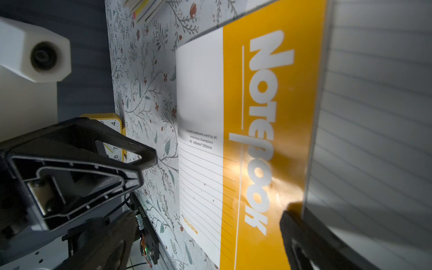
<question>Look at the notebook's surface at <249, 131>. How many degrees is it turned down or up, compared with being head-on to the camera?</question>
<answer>down by 9°</answer>
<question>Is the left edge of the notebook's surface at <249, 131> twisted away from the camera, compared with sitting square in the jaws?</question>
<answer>yes</answer>
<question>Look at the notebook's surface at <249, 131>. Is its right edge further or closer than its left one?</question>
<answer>closer</answer>
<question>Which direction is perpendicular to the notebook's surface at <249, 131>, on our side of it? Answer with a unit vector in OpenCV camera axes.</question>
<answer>[-0.73, 0.14, -0.66]</answer>
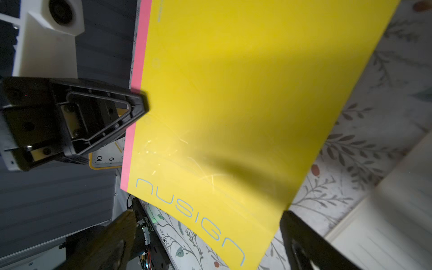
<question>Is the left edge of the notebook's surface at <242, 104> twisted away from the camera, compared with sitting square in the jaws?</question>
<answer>yes</answer>
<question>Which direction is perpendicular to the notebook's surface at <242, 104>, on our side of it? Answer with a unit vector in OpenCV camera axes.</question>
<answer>[-0.37, 0.26, -0.89]</answer>
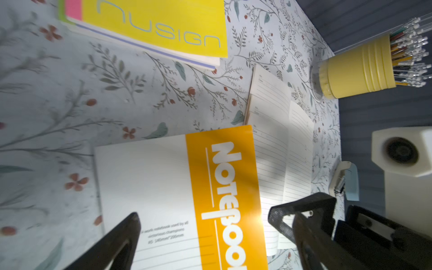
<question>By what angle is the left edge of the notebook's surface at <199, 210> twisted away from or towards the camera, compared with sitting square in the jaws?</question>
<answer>away by 6°</answer>
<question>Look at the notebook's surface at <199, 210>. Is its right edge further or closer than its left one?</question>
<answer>closer</answer>
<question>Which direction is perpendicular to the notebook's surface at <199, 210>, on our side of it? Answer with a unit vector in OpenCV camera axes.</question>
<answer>[-0.11, 0.06, -0.99]</answer>
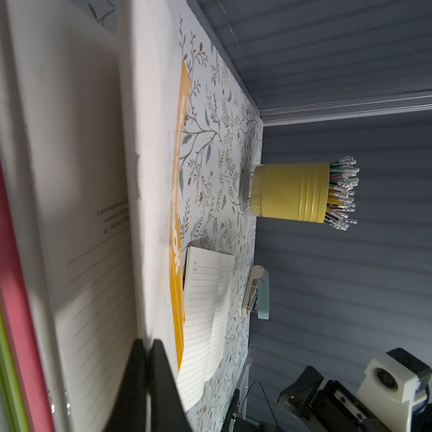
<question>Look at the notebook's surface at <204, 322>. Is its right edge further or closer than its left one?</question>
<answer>further</answer>
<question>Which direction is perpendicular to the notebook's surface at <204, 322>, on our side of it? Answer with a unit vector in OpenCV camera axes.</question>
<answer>[0.96, 0.09, -0.28]</answer>
